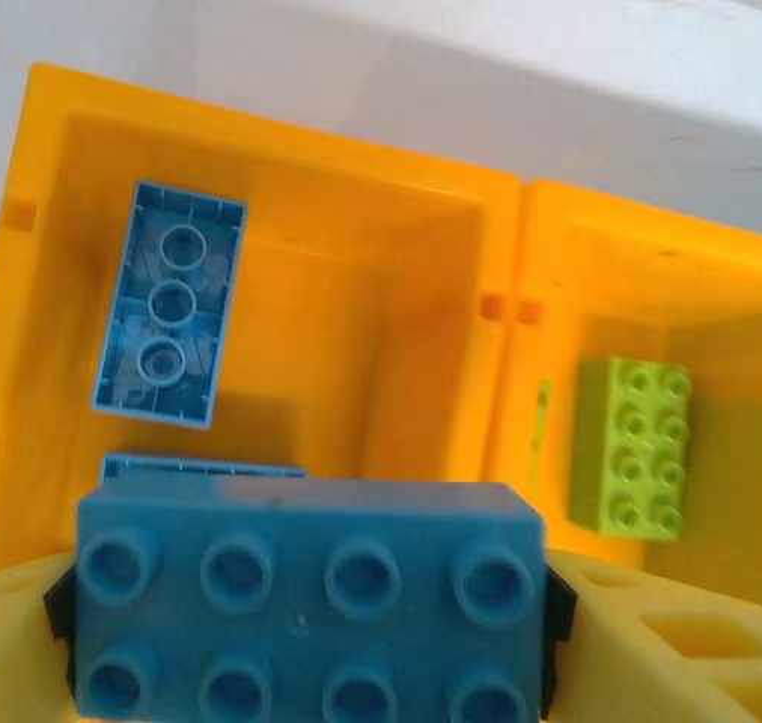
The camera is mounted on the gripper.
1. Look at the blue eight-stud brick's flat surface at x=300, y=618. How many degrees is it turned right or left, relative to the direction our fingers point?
left by 2 deg
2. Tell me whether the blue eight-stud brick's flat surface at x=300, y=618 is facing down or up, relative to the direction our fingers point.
up
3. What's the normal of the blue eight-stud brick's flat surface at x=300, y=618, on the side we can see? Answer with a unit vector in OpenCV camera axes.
x=0.09, y=0.03, z=-1.00
